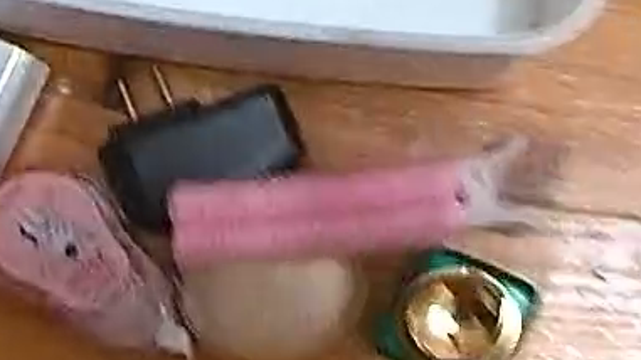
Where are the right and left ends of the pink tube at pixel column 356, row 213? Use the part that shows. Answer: column 541, row 180 and column 170, row 231
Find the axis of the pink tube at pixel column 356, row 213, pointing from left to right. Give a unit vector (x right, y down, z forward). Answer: [0.97, -0.12, 0.22]
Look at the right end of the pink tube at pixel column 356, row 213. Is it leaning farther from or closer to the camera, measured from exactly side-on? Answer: Farther
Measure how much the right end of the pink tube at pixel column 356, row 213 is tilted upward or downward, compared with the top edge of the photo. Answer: Up by 8°
